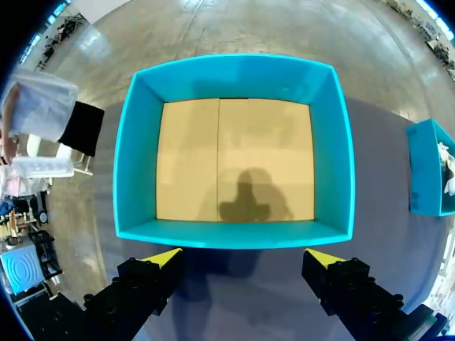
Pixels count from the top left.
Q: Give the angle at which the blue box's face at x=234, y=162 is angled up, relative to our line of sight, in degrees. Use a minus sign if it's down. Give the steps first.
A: Normal (right, down, forward): [-0.10, -0.11, -0.99]
Result: 9
